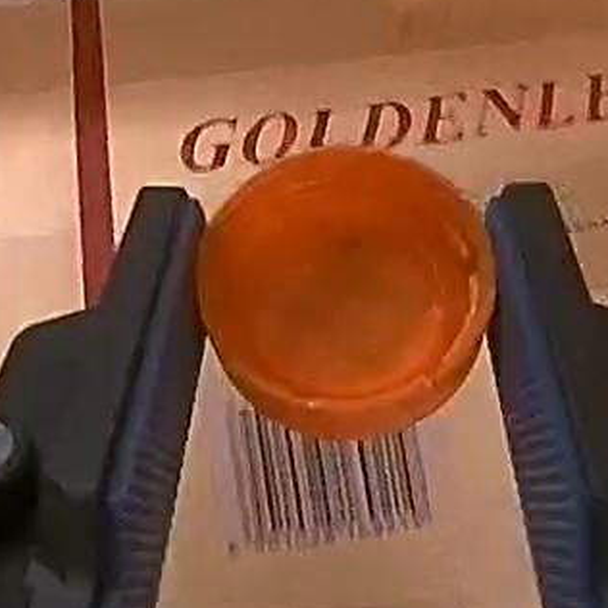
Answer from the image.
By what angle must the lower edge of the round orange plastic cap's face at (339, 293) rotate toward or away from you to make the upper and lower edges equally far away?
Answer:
turn it away from me by 4 deg
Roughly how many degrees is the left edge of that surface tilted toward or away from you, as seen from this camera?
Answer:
toward by 2 deg
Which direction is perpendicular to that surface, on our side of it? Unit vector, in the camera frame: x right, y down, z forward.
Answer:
[0.01, -0.05, -1.00]
